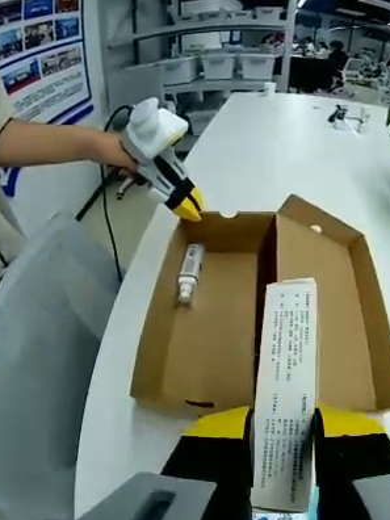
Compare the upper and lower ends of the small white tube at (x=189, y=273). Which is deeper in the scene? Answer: the upper end
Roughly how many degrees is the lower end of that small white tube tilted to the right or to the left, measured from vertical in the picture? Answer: to the left by 15 deg
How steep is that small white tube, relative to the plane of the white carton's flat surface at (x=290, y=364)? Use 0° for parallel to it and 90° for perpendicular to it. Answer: 1 deg
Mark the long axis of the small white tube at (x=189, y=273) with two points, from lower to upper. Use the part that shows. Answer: (x=181, y=303) and (x=197, y=243)
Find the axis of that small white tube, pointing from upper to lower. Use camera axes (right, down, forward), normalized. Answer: [-0.21, 0.77, -0.60]
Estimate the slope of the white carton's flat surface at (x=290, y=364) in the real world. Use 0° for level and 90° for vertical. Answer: 13 deg
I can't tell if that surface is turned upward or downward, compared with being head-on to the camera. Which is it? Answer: upward
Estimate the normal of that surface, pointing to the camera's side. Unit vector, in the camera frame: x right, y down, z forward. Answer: [-0.39, -0.62, -0.68]
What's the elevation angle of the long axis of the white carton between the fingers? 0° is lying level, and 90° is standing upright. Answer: 4 deg
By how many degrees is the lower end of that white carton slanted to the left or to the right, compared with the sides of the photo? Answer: to the left by 4 deg
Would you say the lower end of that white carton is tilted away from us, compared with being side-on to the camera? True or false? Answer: false
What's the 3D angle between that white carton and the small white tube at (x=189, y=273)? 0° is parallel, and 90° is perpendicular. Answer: 3 deg
